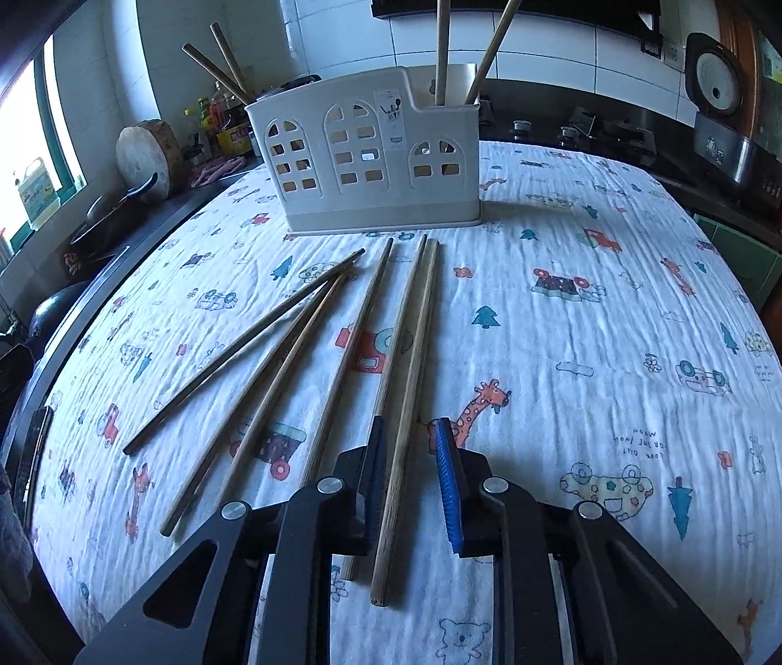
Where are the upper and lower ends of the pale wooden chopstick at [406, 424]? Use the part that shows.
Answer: [436, 241] and [373, 605]
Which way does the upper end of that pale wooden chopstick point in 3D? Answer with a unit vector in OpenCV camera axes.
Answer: (0.19, -0.75, 0.64)
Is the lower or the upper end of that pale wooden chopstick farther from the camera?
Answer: Upper
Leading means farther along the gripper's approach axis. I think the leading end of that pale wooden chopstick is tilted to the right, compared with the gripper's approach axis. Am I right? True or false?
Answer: True
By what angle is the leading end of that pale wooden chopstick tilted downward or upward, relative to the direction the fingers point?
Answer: 37° up
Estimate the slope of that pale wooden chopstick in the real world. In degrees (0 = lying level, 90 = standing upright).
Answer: 0°
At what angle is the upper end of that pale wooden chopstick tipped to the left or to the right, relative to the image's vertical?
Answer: 10° right
